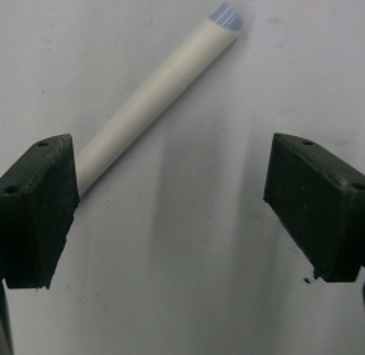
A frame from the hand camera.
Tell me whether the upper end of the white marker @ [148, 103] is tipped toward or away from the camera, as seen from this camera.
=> toward the camera
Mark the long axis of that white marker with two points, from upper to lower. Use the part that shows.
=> [236, 13] and [69, 184]
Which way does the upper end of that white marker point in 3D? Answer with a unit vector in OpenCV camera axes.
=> x=0.72, y=-0.64, z=-0.26
